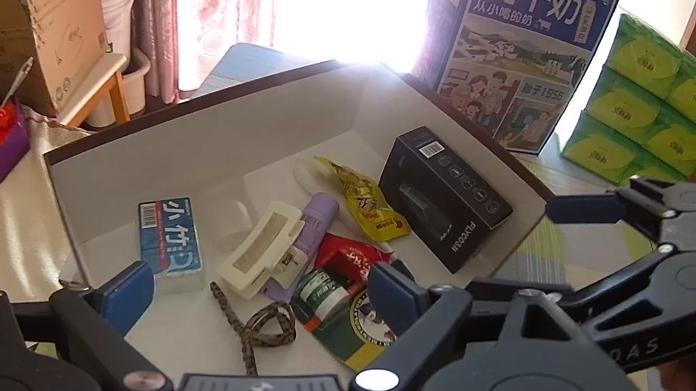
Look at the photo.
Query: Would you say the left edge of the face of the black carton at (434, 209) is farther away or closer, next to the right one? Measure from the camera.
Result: farther away
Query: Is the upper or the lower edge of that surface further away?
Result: lower
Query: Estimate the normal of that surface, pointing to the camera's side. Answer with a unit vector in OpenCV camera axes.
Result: [-0.73, 0.36, -0.57]
